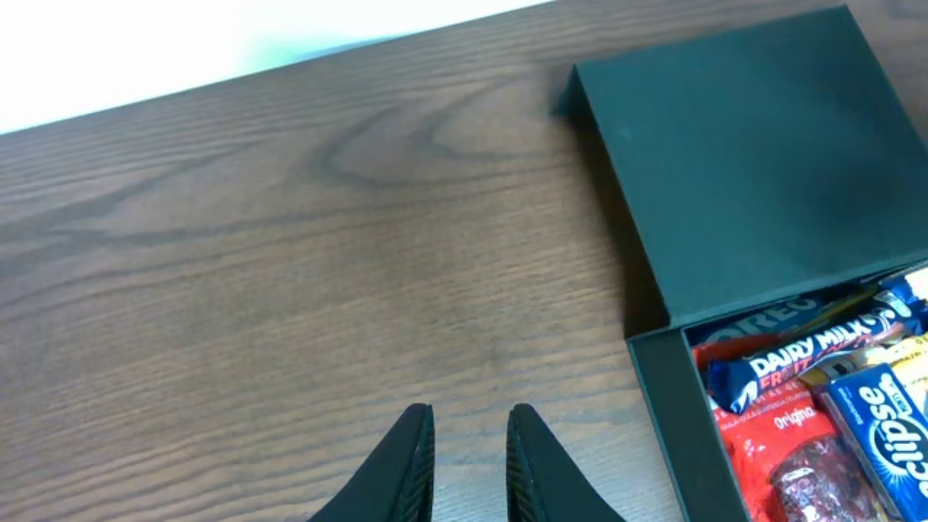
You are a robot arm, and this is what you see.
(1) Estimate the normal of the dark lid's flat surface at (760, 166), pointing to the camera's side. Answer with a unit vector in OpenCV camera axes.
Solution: [0.01, -0.26, -0.97]
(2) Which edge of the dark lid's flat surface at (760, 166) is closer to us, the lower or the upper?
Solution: lower
